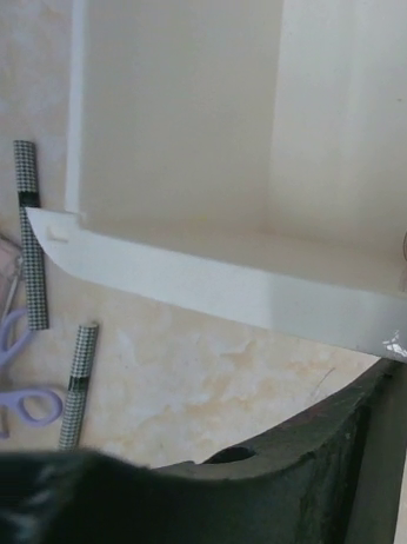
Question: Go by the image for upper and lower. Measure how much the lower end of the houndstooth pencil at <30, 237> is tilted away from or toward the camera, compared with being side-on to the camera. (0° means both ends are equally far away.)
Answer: toward the camera by 6°

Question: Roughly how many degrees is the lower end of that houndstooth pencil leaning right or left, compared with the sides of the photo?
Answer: right by 5°

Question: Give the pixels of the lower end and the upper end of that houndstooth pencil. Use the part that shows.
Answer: <38, 330> and <22, 140>

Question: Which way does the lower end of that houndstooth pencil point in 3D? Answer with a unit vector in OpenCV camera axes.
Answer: (0.06, 1.00, -0.04)

